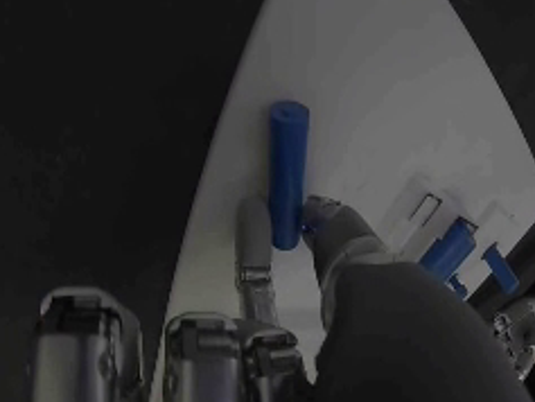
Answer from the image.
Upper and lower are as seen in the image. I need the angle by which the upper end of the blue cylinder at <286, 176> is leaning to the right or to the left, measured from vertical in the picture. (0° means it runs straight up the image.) 2° right.
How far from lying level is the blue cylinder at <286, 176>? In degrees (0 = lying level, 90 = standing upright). 2°.
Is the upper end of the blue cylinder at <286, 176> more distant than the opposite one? No.
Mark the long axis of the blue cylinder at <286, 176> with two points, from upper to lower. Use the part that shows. <289, 102> and <284, 249>
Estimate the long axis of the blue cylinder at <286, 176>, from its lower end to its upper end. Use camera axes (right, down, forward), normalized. x=-0.02, y=-0.73, z=-0.69
